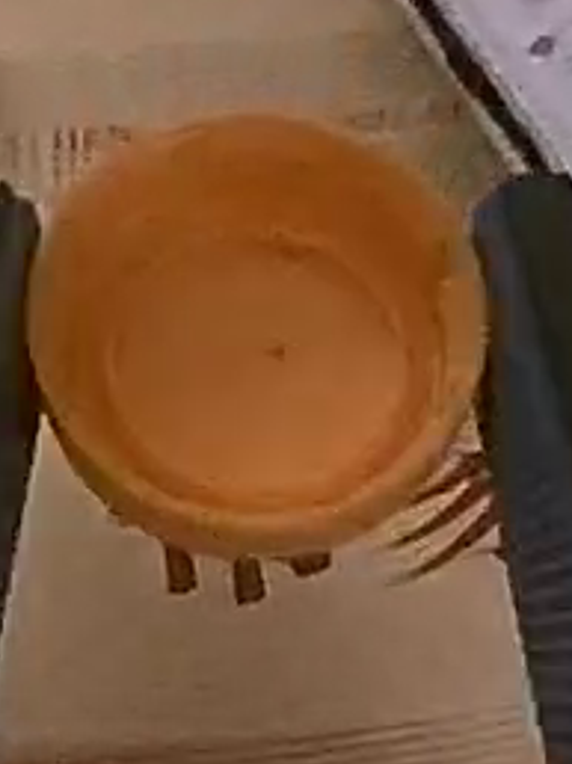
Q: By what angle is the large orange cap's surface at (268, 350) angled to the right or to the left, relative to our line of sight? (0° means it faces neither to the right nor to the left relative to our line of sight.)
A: 4 deg to the right.
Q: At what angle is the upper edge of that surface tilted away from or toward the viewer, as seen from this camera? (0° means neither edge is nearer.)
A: 6 deg away from the viewer.
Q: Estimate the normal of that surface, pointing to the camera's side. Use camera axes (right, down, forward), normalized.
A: [0.09, -0.09, -0.99]
